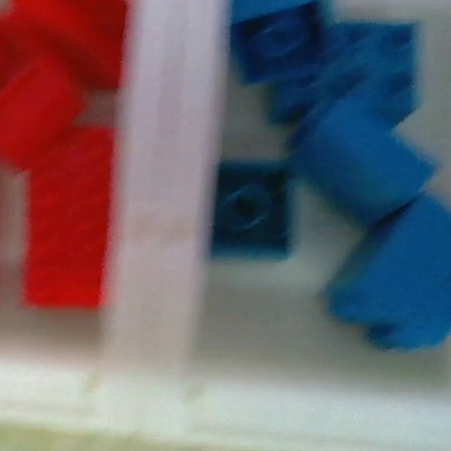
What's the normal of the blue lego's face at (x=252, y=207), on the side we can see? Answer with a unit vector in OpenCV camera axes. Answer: [0.16, -0.17, -0.97]
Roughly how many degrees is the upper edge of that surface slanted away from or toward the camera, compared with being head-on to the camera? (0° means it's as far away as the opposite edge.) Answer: Away from the camera by 12 degrees
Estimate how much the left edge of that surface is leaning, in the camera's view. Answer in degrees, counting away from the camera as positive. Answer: -12
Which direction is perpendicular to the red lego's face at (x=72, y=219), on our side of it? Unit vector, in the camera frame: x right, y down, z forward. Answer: [0.12, -0.22, -0.97]
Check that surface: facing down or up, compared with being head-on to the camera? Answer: Up
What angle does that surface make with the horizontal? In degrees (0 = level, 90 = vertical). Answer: 2 degrees
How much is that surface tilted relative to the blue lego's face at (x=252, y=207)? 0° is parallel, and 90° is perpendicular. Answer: 3 degrees
